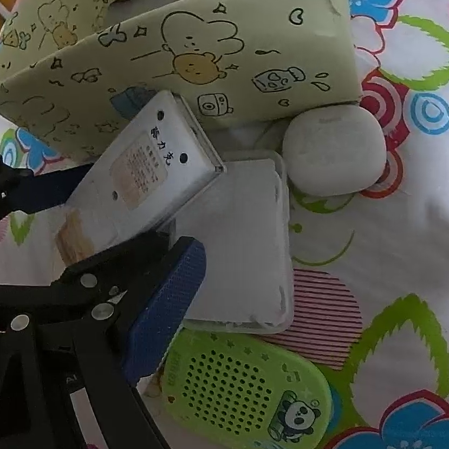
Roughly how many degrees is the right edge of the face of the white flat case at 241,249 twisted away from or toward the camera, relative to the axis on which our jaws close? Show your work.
Normal (right, down, forward): (-0.34, -0.13, -0.93)
Line between the fingertips: (0.95, 0.04, -0.32)
Result: 2° toward the camera.
